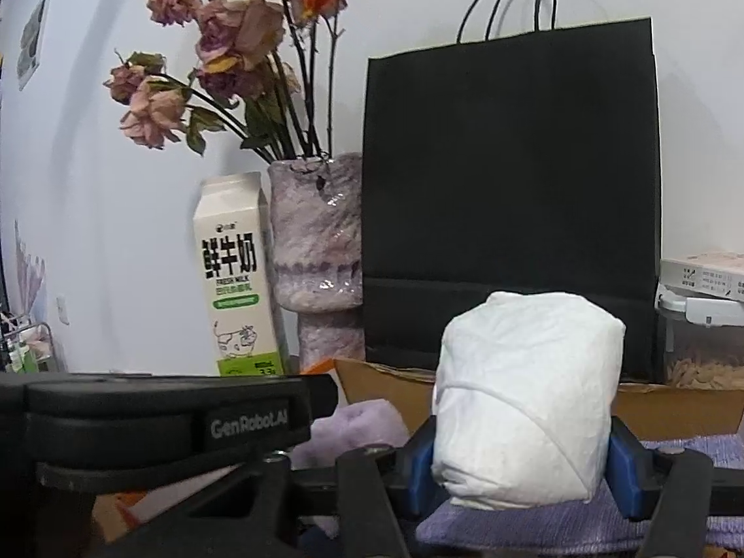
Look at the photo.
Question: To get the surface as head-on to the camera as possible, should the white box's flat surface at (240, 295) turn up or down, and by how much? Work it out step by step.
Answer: Normal (right, down, forward): (0.03, 0.16, -0.99)
Result: Turn it 12 deg up

